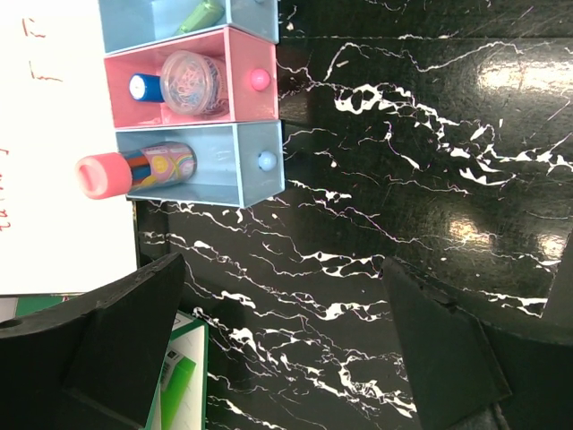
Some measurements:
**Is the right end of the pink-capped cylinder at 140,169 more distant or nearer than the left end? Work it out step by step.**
Ends: right 196,159; left 78,180
Axis, left to right (right, down, forward): x=0.49, y=-0.25, z=0.84
Result: More distant

